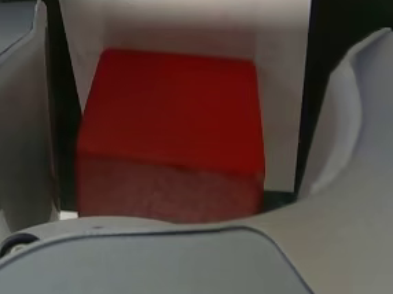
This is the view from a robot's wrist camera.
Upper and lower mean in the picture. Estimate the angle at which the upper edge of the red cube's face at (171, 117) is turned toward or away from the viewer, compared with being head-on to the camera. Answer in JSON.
{"direction": "away", "degrees": 46}
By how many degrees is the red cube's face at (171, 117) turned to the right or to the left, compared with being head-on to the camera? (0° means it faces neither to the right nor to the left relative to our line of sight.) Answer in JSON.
{"direction": "right", "degrees": 4}
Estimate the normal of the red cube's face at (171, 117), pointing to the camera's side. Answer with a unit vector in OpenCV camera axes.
[0.08, -0.68, -0.73]
